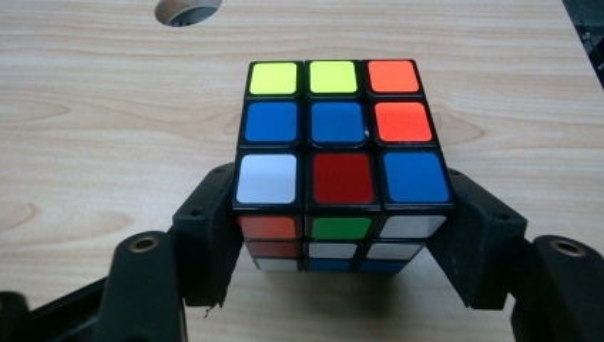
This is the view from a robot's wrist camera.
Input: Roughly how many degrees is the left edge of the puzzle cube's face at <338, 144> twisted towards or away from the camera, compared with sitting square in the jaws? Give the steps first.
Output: Normal (right, down, forward): [-0.03, -0.47, -0.88]
Line between the fingertips: [1.00, 0.01, 0.01]
Result: away from the camera by 2 deg
